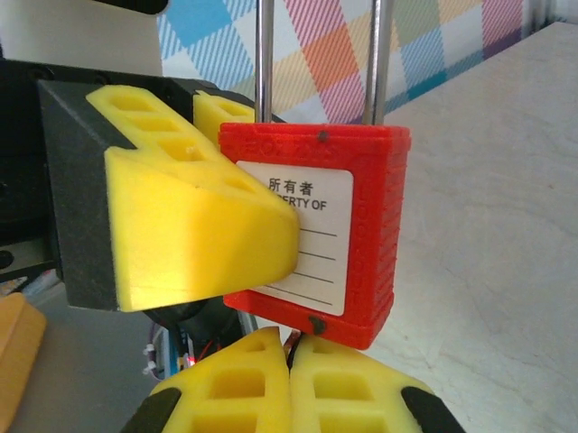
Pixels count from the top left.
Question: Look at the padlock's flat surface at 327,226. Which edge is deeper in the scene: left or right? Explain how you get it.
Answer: Normal (right, down, forward): (-0.47, 0.21, -0.85)
Result: left

